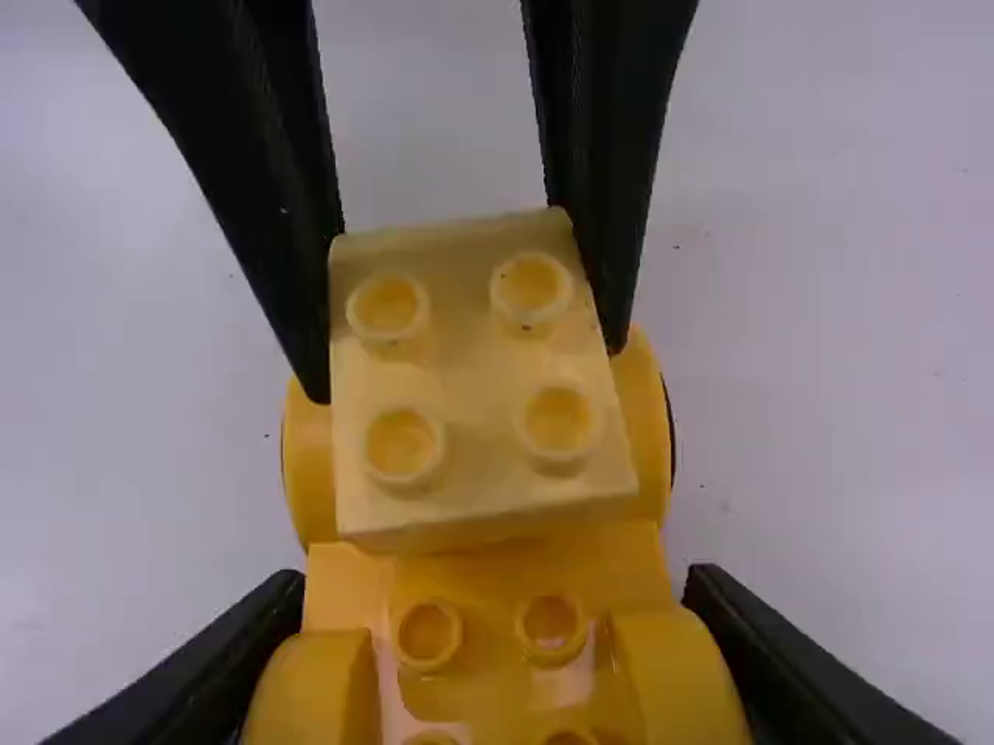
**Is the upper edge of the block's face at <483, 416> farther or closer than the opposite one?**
Farther.

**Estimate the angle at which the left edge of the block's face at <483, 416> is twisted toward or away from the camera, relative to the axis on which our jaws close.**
1 degree toward.

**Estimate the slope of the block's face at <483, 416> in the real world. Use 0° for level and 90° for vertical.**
18 degrees.

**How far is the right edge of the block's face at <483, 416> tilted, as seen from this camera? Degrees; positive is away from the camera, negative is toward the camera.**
-1

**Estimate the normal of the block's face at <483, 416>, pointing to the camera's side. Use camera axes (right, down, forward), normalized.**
(0.00, -0.25, -0.97)

